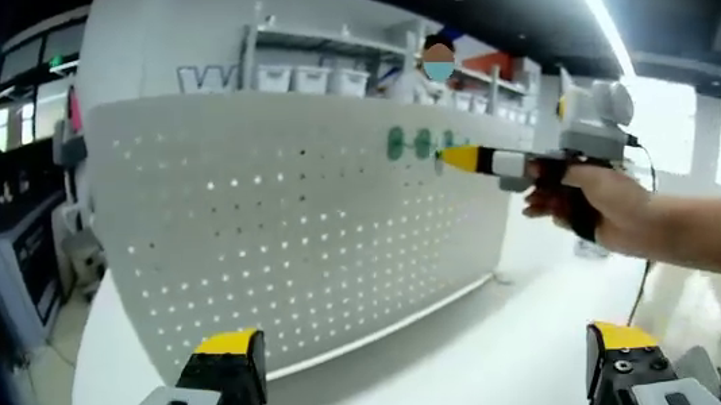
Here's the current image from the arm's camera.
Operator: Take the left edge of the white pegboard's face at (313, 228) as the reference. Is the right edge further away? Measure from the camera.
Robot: Yes.
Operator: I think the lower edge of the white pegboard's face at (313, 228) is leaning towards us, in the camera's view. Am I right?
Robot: No.
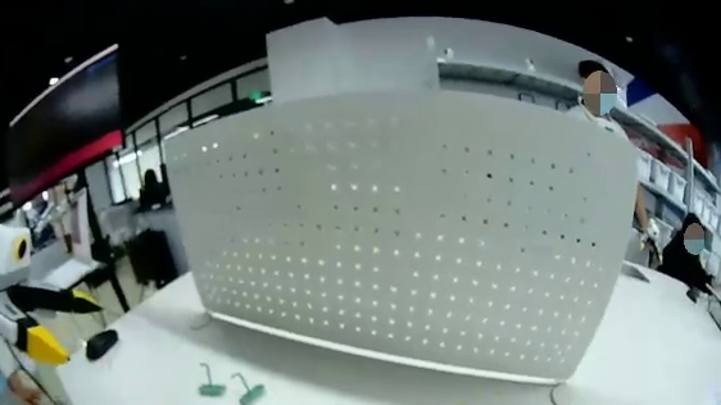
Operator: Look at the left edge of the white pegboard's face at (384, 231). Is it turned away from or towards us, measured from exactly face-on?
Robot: Away.
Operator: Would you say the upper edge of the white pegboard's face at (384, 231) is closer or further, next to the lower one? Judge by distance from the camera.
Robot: Closer.
